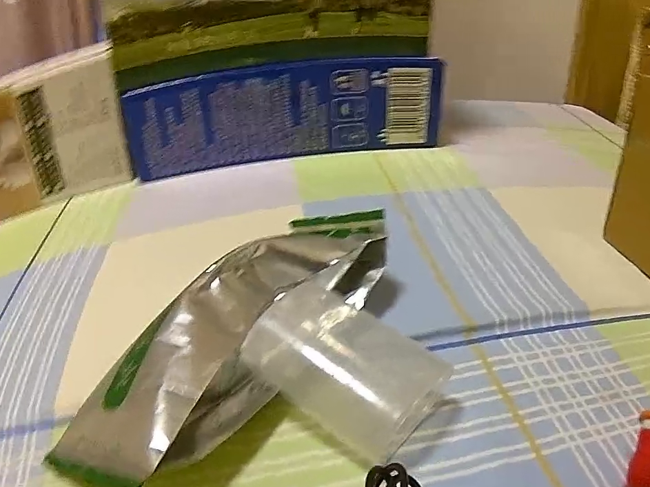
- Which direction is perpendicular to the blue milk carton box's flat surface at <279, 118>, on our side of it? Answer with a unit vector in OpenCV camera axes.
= [0.14, 0.46, -0.88]
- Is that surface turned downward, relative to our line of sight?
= Yes.
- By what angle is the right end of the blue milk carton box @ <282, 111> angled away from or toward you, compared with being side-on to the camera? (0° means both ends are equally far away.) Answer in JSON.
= {"direction": "away", "degrees": 3}
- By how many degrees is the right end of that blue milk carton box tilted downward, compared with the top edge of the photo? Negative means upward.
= -7
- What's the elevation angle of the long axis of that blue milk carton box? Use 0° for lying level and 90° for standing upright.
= 0 deg.
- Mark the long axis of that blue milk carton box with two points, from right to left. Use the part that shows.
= <443, 103> and <125, 142>
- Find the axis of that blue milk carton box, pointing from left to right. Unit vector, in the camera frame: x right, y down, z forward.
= [0.99, -0.12, 0.10]
